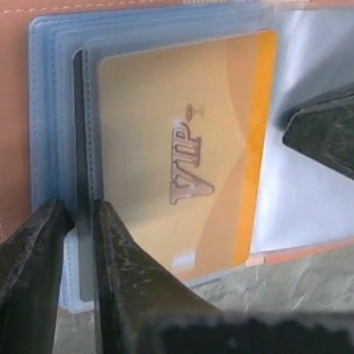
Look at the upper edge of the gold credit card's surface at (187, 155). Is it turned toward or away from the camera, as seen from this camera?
Toward.
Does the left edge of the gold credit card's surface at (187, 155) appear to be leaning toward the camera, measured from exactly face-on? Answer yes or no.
Yes.
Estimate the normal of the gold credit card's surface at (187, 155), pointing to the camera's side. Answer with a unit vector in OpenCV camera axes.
x=0.44, y=0.49, z=-0.75
